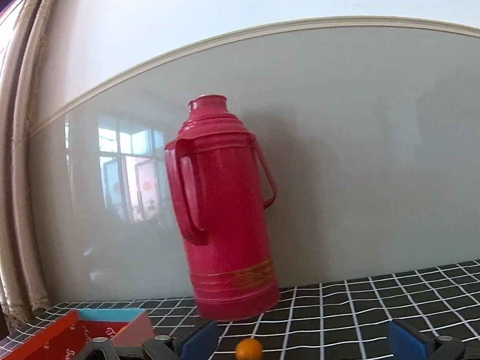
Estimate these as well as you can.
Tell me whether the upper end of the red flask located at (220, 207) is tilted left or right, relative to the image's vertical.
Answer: Left.
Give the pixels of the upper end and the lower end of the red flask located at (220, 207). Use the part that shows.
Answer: (208, 95) and (241, 318)
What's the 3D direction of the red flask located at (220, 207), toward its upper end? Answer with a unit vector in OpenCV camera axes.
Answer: [-0.14, -0.99, 0.04]
